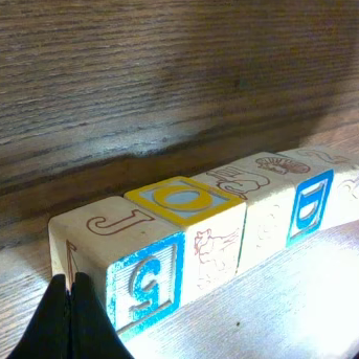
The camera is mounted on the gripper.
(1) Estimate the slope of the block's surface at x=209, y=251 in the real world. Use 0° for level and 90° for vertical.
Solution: 1 degree
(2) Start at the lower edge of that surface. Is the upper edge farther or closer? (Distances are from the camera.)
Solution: closer
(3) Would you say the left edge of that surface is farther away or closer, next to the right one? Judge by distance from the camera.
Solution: closer
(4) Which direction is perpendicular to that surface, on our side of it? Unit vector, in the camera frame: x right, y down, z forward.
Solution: [0.74, 0.28, -0.62]
